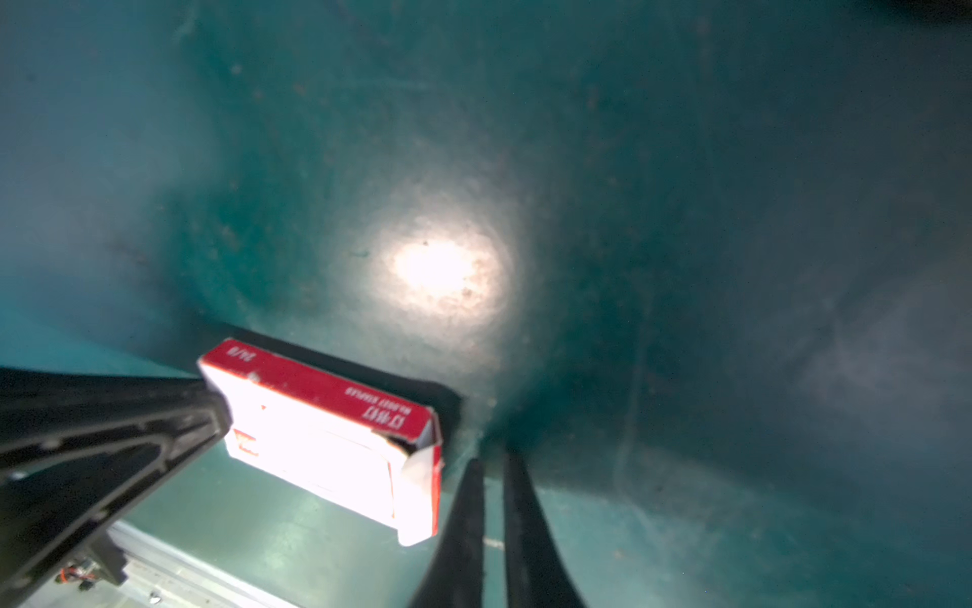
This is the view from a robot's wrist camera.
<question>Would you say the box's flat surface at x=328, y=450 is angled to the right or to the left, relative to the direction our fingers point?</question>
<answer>to the left</answer>
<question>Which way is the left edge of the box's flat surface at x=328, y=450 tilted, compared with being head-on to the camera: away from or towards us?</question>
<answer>away from us</answer>
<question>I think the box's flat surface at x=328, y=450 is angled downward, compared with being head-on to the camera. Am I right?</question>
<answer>yes</answer>
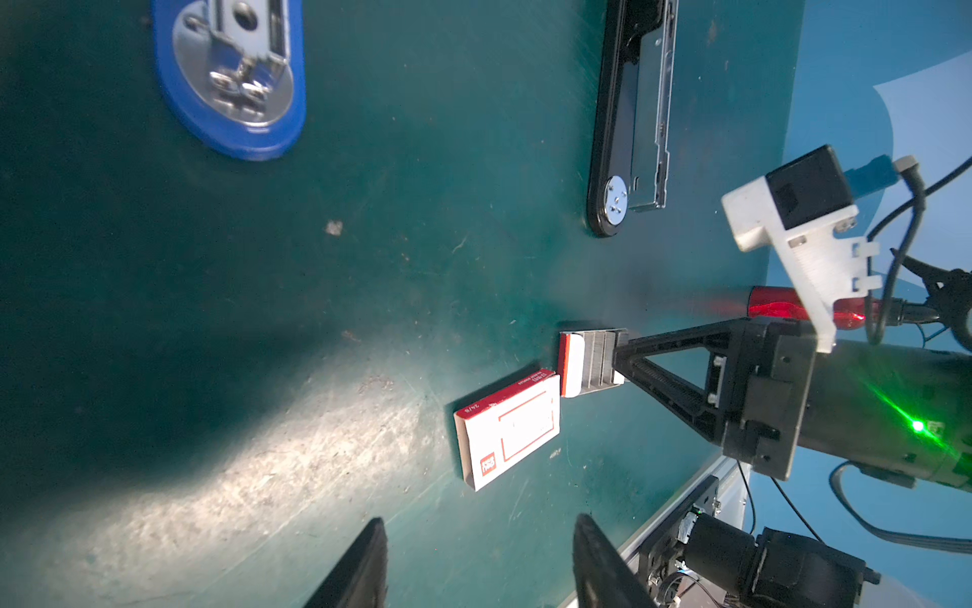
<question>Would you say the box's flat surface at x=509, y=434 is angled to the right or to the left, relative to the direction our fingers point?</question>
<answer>to the right</answer>
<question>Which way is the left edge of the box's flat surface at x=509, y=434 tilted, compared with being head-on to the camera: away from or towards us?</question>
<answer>towards us</answer>
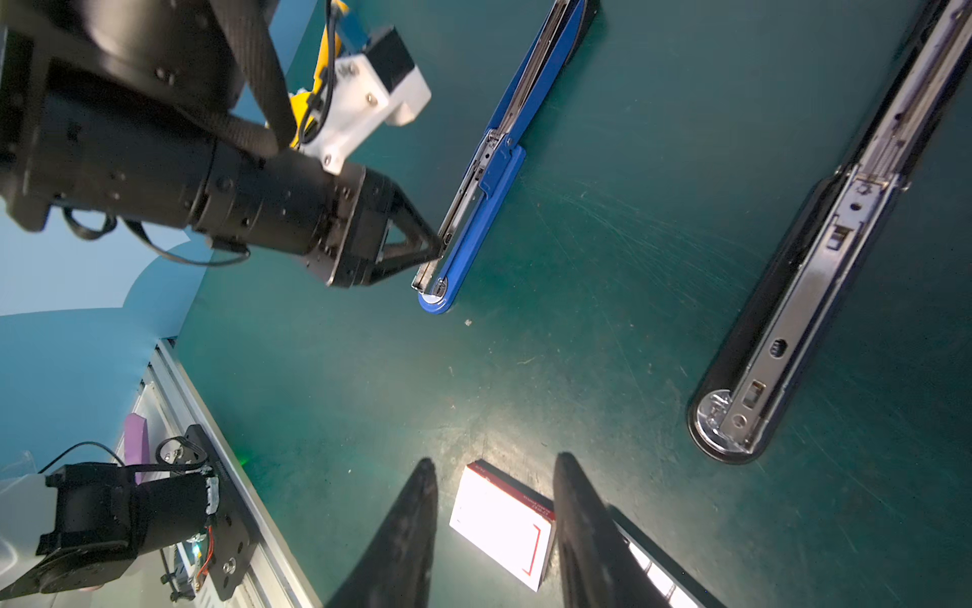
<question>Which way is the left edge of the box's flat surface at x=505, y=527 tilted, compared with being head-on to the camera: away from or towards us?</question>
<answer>away from us</answer>
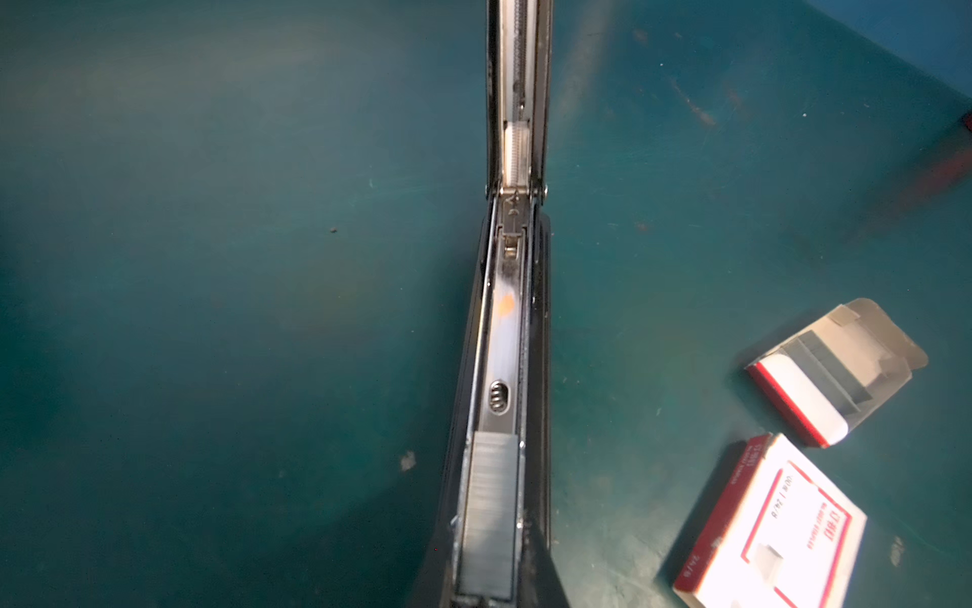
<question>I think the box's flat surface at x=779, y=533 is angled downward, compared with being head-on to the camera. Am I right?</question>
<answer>no</answer>
